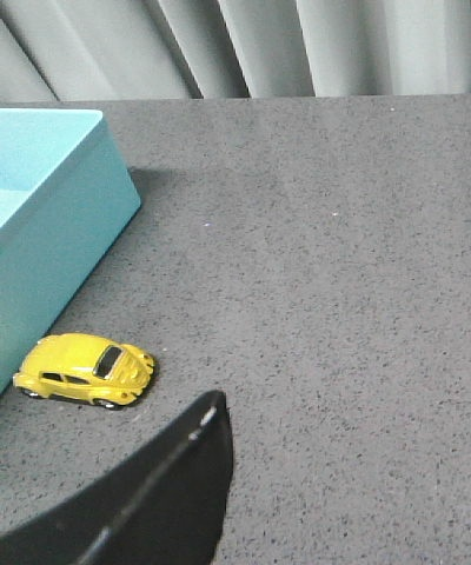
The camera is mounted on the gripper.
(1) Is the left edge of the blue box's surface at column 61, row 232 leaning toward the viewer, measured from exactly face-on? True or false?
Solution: True
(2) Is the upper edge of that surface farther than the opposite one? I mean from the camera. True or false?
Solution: False
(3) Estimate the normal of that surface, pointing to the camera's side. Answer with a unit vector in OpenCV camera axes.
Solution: [0.89, 0.15, -0.43]
